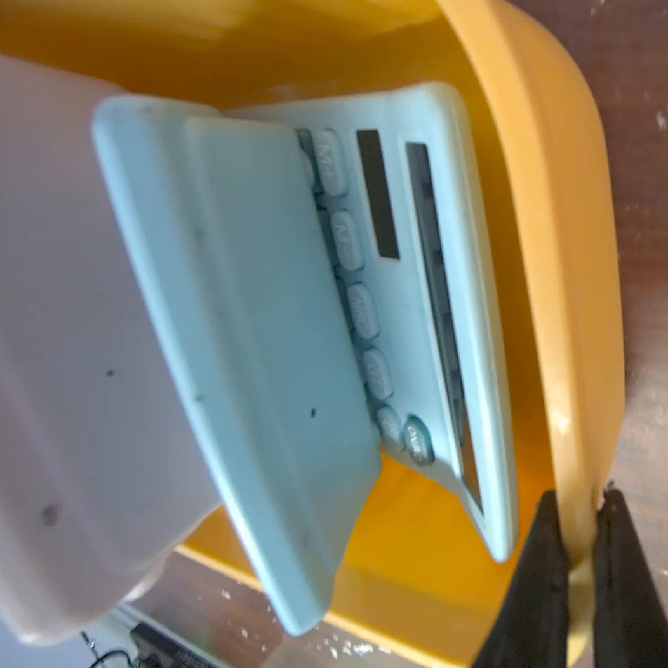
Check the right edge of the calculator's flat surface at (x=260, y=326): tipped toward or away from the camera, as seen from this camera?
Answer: Away from the camera
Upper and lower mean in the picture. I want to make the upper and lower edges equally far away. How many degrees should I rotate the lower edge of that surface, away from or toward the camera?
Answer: Turn it 3 deg away from the camera
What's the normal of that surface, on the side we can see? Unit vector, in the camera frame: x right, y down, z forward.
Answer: [0.83, -0.03, -0.56]
